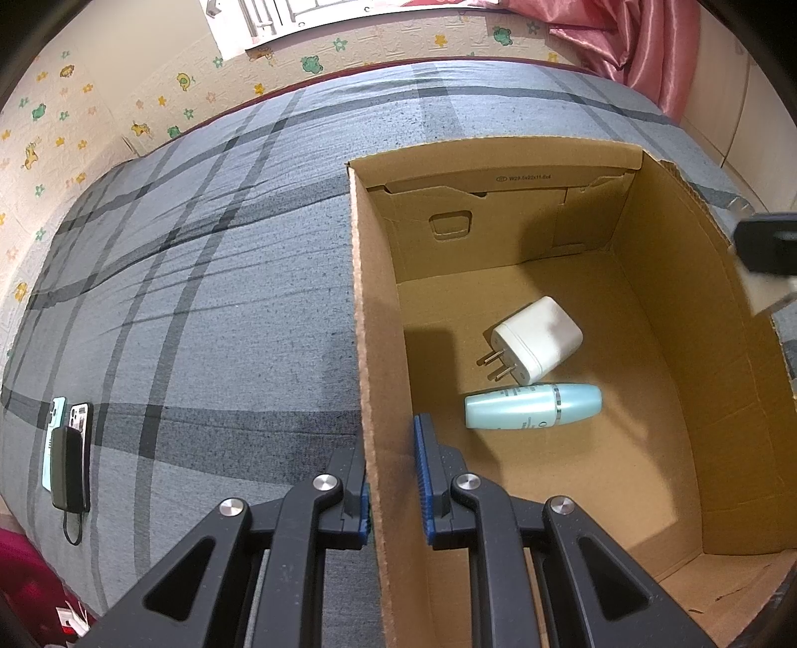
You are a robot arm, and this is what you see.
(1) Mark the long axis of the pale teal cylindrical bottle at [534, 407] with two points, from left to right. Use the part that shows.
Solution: [464, 415] and [603, 397]
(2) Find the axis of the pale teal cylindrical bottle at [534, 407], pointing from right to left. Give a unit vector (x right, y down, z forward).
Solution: x=-0.98, y=0.12, z=0.19
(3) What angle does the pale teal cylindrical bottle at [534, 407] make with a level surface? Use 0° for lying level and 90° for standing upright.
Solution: 6 degrees
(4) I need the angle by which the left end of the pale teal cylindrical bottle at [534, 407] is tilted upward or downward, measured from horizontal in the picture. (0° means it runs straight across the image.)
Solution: downward by 7 degrees
